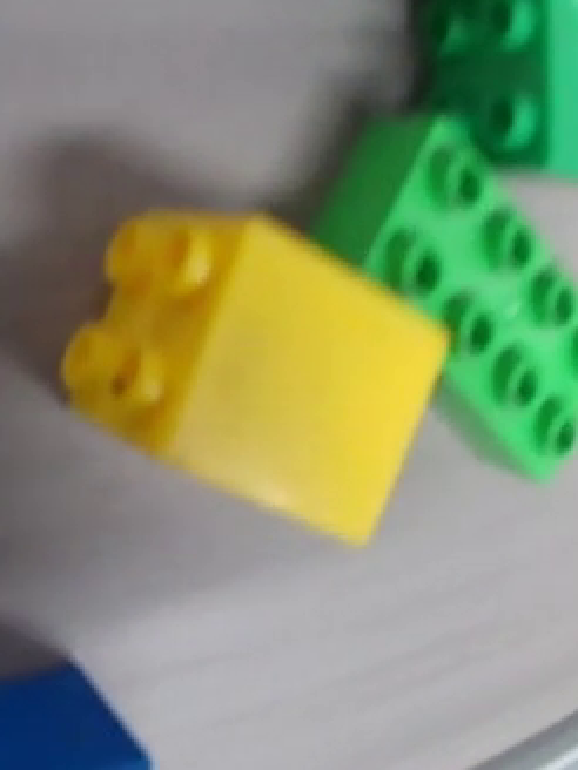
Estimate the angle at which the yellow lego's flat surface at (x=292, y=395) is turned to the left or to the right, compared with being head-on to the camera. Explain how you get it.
Normal (right, down, forward): (0.53, 0.18, -0.83)
Result: To the right by 33°.

